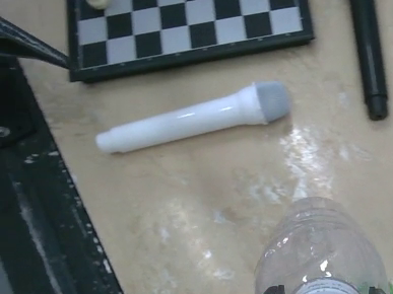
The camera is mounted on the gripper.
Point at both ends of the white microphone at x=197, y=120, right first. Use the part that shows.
x=289, y=96 and x=98, y=146
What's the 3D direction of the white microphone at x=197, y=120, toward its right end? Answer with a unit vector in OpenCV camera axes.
x=0.90, y=-0.27, z=-0.34
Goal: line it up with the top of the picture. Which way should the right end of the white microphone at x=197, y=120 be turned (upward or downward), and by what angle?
turn it down by 15°
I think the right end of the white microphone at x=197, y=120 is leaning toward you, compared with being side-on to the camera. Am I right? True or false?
true
